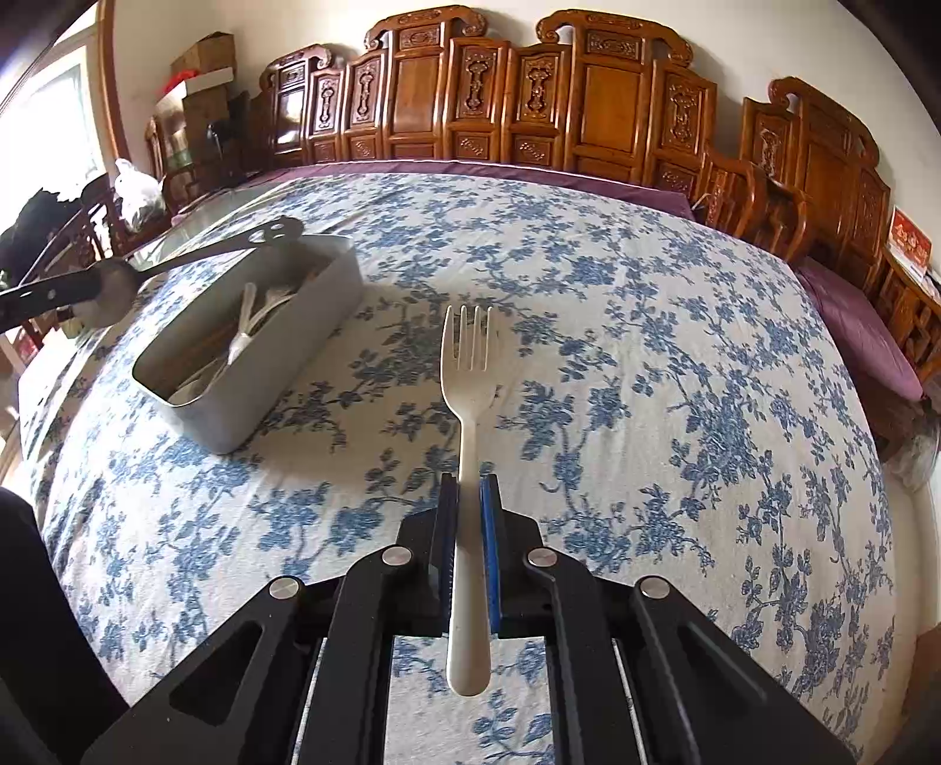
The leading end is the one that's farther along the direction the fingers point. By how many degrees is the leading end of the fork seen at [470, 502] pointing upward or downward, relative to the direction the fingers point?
32° up.
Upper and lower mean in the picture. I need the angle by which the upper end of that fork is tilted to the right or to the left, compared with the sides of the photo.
1° left.
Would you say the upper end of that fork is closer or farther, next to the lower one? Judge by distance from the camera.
Farther.
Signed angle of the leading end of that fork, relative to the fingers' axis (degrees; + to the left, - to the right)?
1
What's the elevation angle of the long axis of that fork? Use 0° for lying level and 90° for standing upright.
3°.
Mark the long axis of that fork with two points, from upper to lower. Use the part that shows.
[466, 306] and [474, 695]
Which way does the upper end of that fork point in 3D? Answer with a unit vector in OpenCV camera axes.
x=-0.02, y=-0.70, z=0.72
